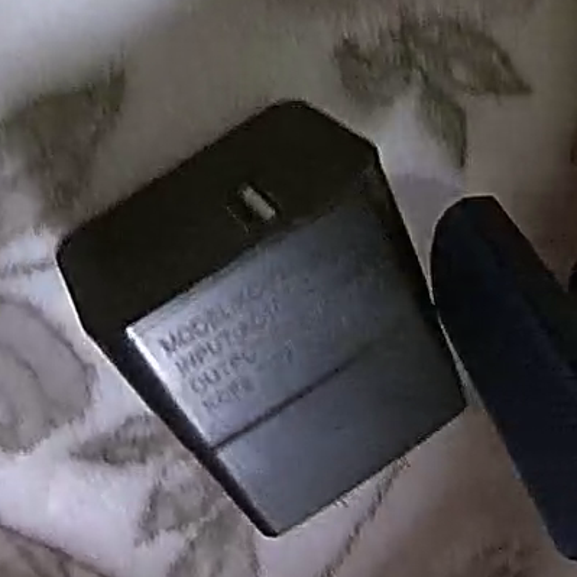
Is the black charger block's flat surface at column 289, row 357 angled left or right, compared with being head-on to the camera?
Right
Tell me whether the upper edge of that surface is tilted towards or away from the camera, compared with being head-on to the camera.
Towards
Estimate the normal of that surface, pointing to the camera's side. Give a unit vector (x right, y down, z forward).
x=0.35, y=0.46, z=-0.81
